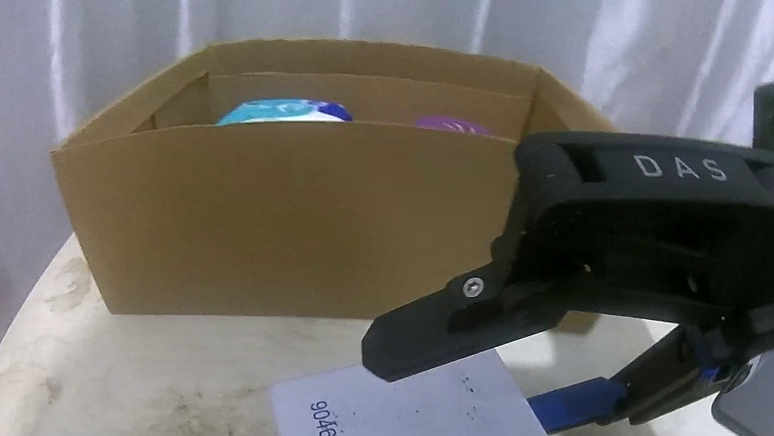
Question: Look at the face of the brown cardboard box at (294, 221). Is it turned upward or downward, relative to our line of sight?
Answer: Down

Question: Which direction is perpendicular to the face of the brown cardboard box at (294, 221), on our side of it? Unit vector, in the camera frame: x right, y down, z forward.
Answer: x=-0.03, y=0.54, z=-0.84

